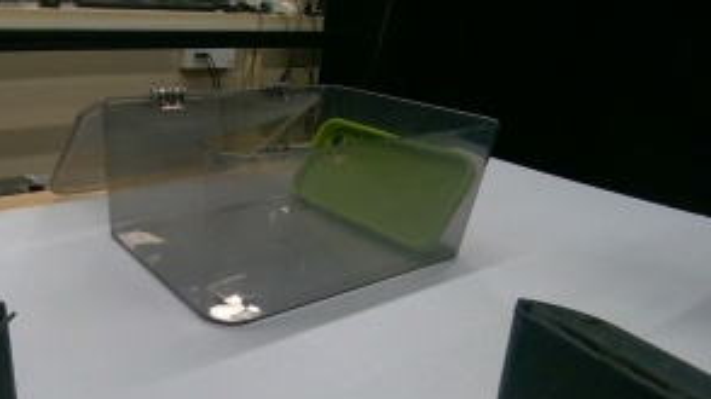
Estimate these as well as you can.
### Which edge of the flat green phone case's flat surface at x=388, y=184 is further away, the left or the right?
the right edge

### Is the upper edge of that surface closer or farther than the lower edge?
closer

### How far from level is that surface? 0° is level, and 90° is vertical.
90 degrees

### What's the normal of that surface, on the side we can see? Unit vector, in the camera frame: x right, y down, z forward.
x=0.71, y=0.32, z=-0.62

